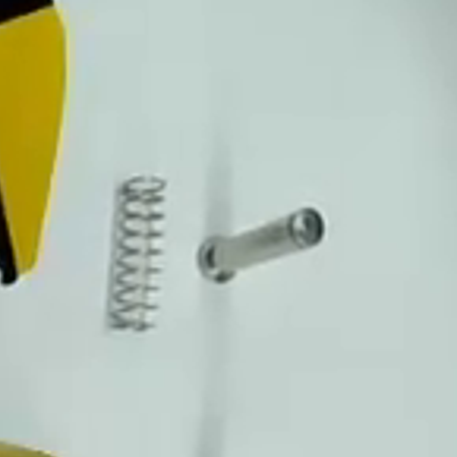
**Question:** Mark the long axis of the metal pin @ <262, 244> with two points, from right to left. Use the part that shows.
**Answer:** <323, 222> and <199, 265>

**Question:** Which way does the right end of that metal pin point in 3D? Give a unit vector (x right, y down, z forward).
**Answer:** (0.50, -0.19, -0.84)

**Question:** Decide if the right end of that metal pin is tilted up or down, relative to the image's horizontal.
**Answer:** Up.

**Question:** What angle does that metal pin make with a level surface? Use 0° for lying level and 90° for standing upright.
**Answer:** 89 degrees.

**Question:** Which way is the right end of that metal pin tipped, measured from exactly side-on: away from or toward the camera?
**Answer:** Toward.

